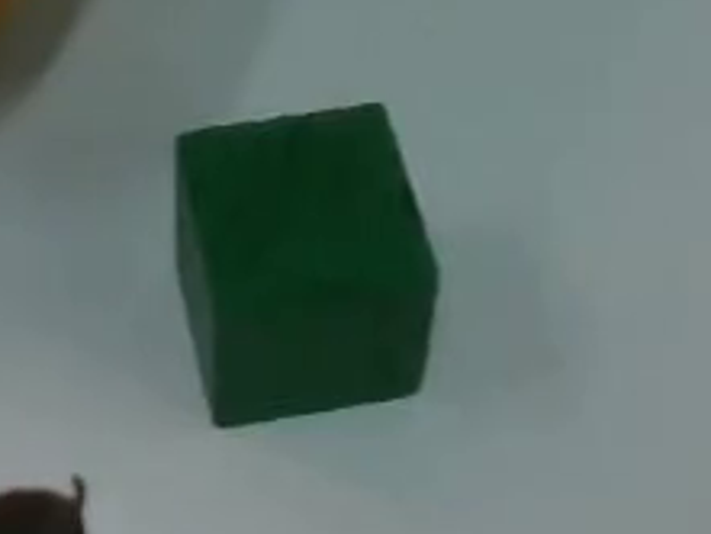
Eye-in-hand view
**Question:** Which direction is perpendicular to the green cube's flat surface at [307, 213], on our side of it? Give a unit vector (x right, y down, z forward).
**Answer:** (0.04, -0.56, -0.82)

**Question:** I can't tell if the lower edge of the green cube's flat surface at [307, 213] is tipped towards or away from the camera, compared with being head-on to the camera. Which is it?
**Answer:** Towards.

